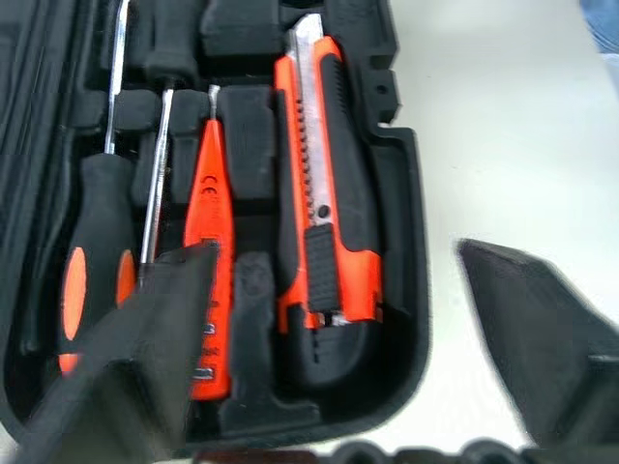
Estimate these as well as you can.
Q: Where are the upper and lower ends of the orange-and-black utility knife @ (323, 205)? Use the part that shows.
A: (306, 14) and (339, 386)
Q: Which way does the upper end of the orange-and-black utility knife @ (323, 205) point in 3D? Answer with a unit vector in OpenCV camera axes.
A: x=-0.07, y=-0.94, z=0.34
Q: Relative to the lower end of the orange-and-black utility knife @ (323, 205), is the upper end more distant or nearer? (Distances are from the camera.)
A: More distant
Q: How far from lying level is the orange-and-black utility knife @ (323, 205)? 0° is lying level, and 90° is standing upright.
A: 1 degree
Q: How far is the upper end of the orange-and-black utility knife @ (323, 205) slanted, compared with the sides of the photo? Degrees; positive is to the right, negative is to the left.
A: -5
